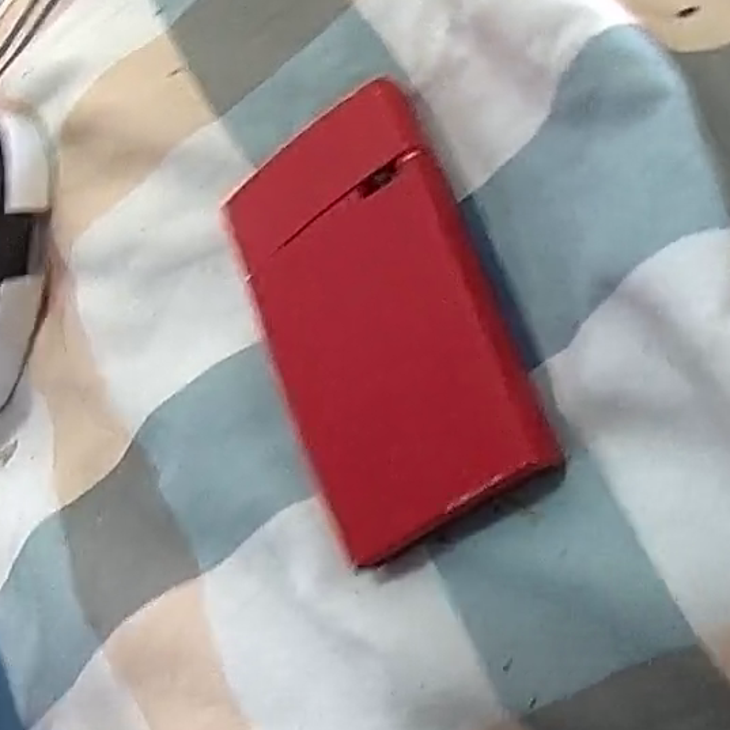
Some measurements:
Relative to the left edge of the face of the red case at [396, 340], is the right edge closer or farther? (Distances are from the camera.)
Closer
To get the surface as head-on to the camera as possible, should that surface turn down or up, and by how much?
Turn it 8° down
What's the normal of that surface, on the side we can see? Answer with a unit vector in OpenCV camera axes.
x=-0.58, y=-0.08, z=-0.81
